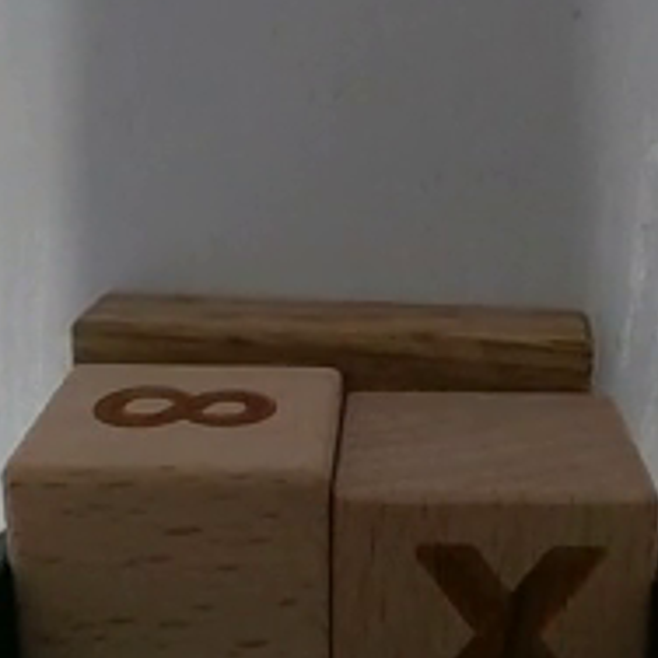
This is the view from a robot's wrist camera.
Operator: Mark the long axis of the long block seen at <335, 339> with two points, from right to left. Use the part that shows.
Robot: <594, 356> and <72, 322>
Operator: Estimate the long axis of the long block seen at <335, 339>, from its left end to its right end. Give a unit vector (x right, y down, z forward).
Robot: [0.99, 0.06, -0.13]
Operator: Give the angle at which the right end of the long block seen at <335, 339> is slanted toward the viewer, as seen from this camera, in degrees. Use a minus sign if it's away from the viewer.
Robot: 7
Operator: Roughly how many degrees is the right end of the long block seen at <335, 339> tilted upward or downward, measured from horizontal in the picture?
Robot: 4 degrees down.
